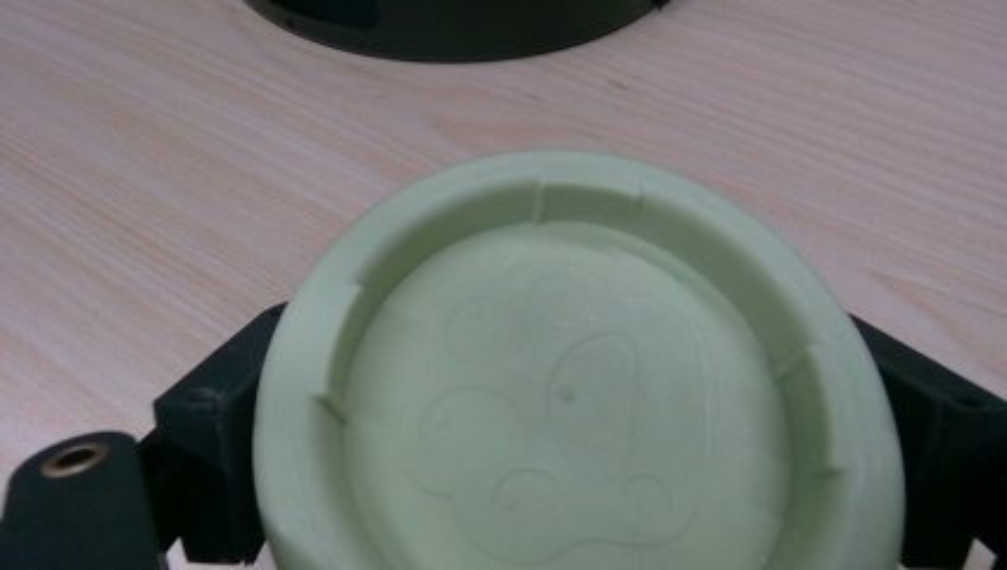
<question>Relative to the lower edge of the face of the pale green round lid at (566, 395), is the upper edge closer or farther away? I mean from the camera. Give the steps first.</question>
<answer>Normal (right, down, forward): [0.01, -0.41, -0.91]
Result: farther away</answer>
